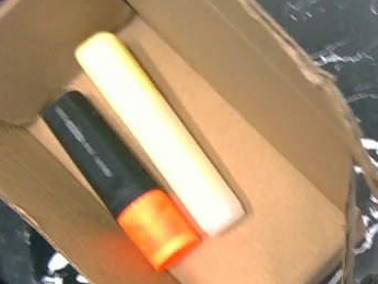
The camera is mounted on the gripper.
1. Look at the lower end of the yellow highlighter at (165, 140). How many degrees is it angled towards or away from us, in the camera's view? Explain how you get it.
Ends: lower (227, 228); upper (91, 36)
Axis, upper to lower (right, down, forward): (0.51, 0.79, -0.33)
Result: 21 degrees towards us
